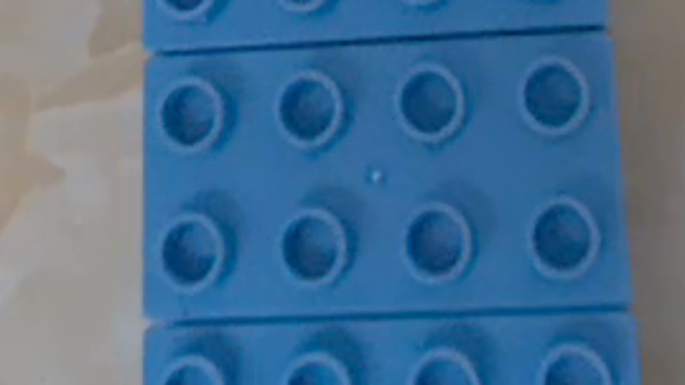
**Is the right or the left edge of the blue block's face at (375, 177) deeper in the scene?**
left

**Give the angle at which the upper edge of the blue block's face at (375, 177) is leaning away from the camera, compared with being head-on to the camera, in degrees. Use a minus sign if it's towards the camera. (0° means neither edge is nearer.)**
3

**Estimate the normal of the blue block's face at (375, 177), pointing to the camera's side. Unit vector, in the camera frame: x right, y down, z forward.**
x=-0.18, y=-0.05, z=-0.98

